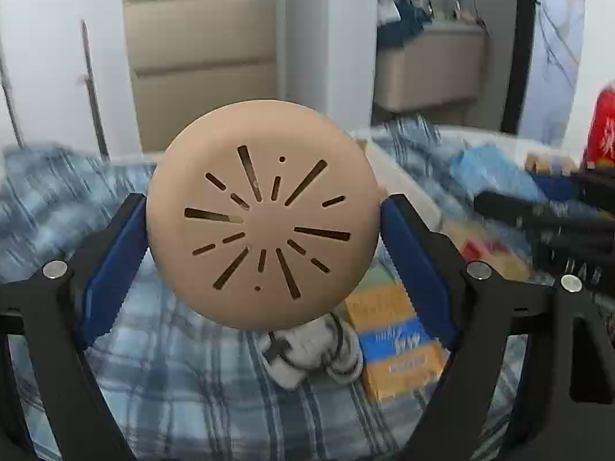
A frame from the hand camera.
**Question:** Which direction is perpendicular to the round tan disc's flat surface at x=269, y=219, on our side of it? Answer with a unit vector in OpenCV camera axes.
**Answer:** [0.19, 0.24, -0.95]

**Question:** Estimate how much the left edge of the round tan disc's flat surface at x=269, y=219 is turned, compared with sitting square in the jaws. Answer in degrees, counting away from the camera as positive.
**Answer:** -4

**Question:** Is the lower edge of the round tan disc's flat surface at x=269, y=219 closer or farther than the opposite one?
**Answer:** farther

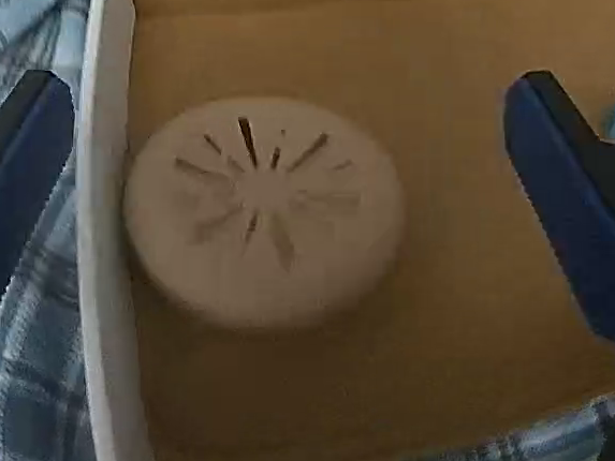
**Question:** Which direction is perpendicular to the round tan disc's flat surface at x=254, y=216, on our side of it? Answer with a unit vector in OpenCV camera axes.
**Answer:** [0.15, -0.40, -0.90]

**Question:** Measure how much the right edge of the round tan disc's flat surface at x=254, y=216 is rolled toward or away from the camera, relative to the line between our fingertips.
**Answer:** 7 deg away from the camera

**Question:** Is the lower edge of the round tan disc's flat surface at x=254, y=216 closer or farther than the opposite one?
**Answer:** closer

